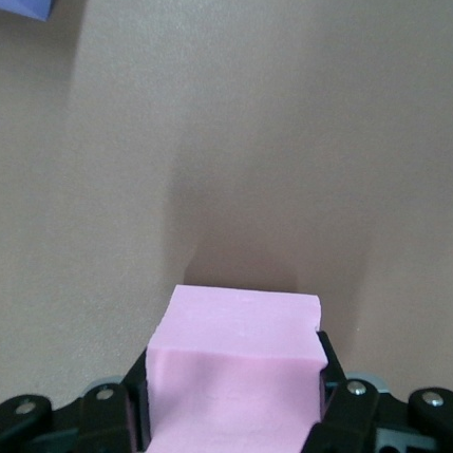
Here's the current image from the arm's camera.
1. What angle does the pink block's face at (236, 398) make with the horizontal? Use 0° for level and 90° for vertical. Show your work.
Normal (right, down, forward): (-0.04, 0.09, -1.00)
Up: (-0.04, 0.16, -0.99)
Result: 4°
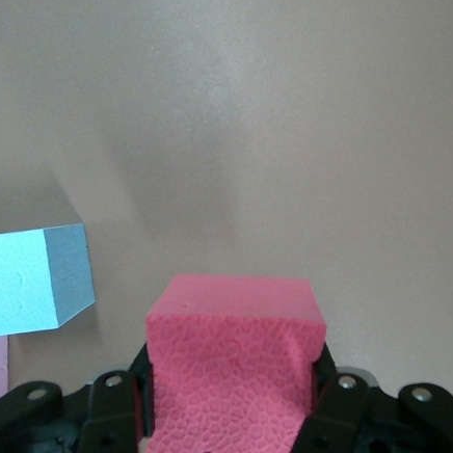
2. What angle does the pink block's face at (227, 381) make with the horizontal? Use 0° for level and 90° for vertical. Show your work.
Normal (right, down, forward): (-0.01, 0.27, -0.96)
Up: (-0.04, 0.09, -1.00)
Result: 11°
